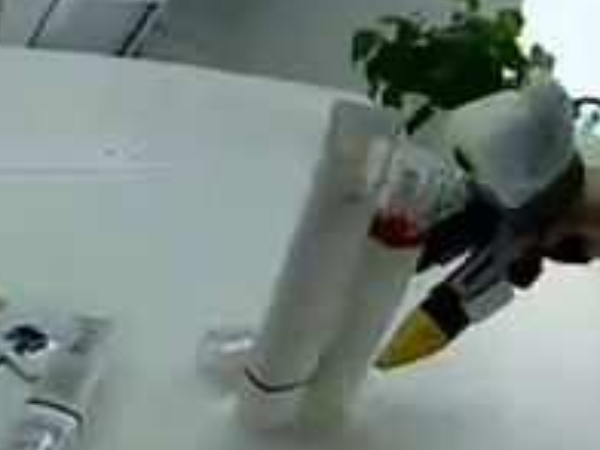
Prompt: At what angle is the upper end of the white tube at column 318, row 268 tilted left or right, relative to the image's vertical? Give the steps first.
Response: Ends: upper column 369, row 105; lower column 259, row 429
Result: right by 19°

